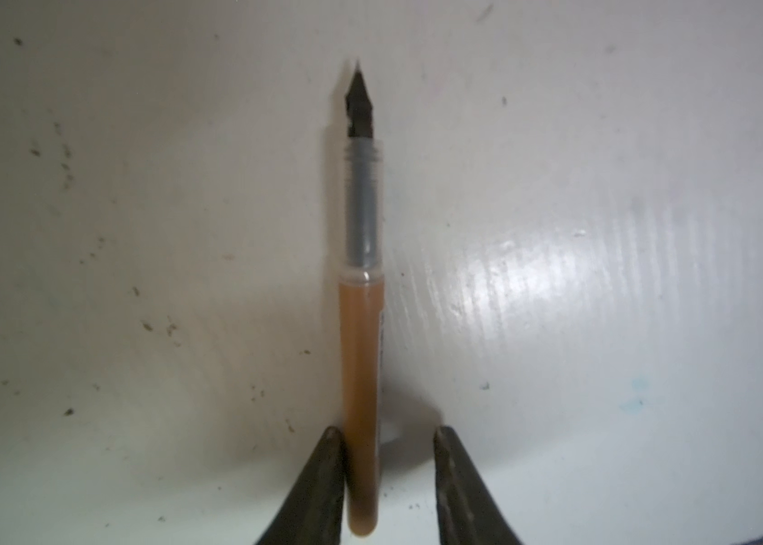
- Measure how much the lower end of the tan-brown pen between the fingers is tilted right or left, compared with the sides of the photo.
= 0 degrees
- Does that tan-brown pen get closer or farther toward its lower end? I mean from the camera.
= farther
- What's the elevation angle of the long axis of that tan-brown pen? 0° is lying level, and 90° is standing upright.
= 4 degrees
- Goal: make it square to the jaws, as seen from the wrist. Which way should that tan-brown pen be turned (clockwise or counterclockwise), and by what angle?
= turn it 1 degree counterclockwise
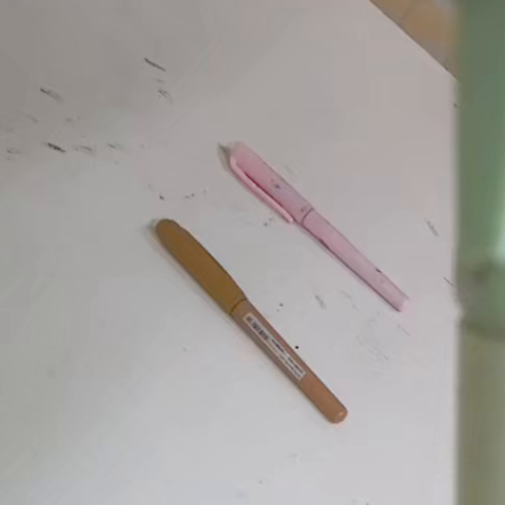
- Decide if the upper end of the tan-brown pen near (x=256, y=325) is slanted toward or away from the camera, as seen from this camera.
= away from the camera
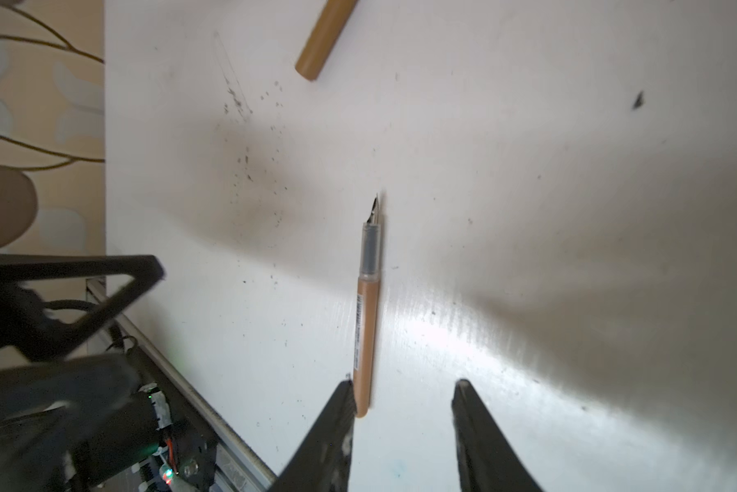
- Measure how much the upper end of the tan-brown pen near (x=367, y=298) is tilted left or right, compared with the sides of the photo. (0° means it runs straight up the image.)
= 4 degrees right
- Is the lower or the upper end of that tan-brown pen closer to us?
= the upper end
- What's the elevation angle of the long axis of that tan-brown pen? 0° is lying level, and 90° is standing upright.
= 0 degrees
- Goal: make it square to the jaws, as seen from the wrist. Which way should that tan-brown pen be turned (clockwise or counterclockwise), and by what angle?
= turn it 6 degrees counterclockwise
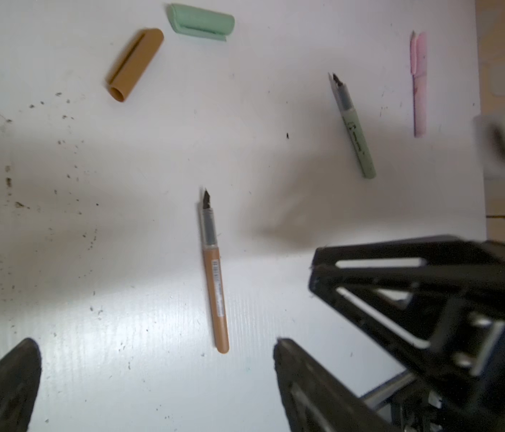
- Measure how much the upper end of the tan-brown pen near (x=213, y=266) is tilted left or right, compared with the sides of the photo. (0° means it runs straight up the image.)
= 7 degrees left
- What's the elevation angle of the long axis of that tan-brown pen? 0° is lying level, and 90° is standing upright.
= 1 degree
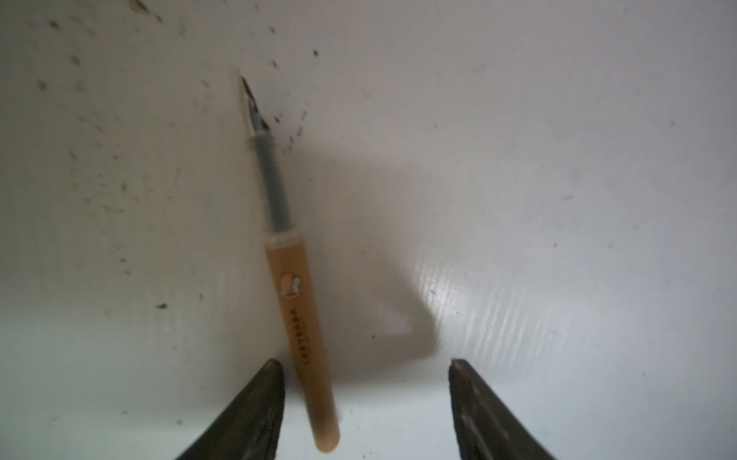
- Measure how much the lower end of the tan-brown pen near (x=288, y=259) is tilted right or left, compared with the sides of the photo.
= 12 degrees right
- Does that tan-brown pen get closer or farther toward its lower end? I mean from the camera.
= farther
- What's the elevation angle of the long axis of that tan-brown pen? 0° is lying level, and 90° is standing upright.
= 5 degrees
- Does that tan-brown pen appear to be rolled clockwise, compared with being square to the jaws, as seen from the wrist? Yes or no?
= no
